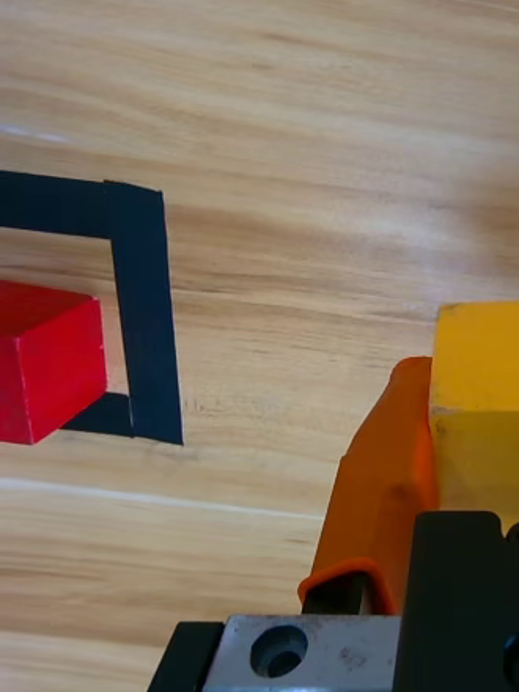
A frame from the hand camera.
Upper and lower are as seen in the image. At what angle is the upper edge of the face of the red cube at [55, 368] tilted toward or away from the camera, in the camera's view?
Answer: 5 degrees toward the camera
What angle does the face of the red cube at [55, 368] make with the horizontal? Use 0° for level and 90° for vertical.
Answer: 88 degrees
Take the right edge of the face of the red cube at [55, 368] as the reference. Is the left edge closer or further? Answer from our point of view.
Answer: Closer
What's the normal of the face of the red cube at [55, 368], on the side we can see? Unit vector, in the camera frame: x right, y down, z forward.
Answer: [0.94, 0.04, -0.35]
